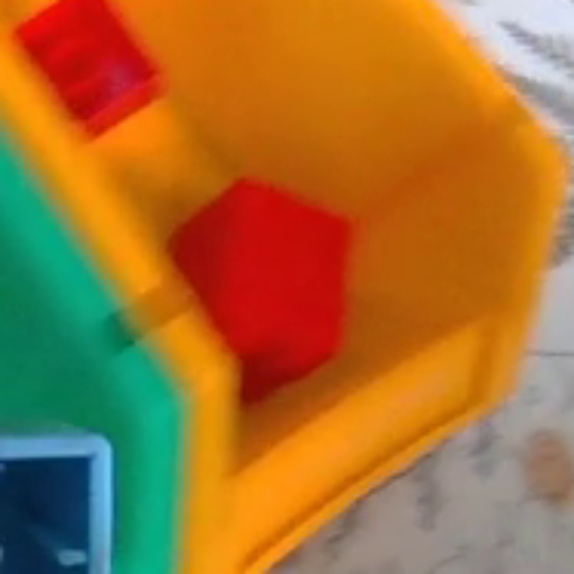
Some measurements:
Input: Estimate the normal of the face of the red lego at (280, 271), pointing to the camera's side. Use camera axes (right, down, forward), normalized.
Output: x=0.53, y=-0.39, z=-0.76
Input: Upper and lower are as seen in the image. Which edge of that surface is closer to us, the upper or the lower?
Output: lower
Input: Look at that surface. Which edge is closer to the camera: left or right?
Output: left
